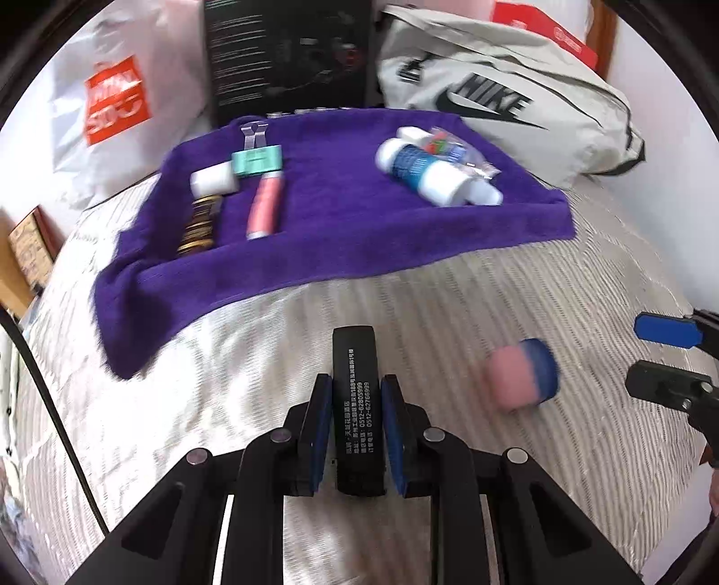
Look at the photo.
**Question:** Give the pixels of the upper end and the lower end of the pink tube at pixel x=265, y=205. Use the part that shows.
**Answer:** x=275, y=171 and x=256, y=241

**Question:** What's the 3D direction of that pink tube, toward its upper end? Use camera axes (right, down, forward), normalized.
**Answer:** (-0.07, -0.83, 0.56)

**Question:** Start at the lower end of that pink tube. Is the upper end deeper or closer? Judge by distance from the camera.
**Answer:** deeper

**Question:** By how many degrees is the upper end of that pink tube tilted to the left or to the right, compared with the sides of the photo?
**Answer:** 15° right

